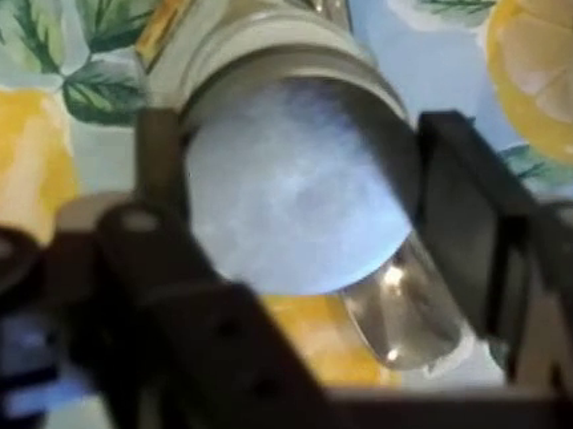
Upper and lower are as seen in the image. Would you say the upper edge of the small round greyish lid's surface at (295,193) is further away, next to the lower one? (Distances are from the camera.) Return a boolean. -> false
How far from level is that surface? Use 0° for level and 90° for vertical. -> 5°
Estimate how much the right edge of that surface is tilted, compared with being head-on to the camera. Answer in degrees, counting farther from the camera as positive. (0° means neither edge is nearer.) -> 8
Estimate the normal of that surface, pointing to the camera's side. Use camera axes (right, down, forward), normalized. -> [0.12, 0.31, -0.94]
